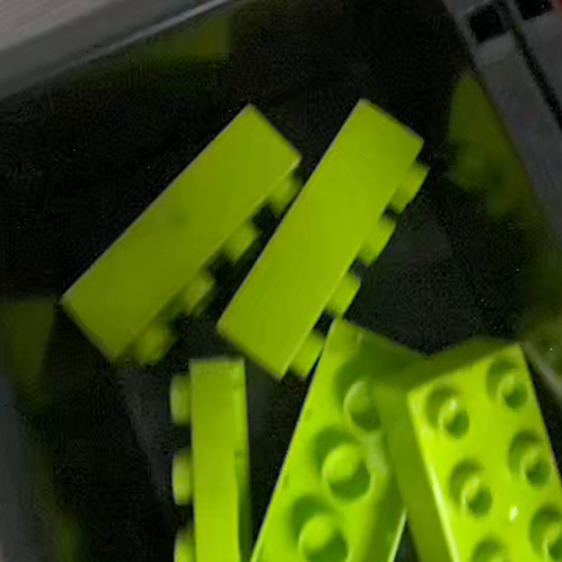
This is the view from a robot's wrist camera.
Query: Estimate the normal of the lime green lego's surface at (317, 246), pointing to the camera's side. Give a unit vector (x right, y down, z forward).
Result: x=0.06, y=-0.03, z=-1.00
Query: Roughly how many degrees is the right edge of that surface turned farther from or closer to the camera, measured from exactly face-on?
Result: 6 degrees farther.
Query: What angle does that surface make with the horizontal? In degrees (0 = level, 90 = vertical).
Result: 6 degrees.
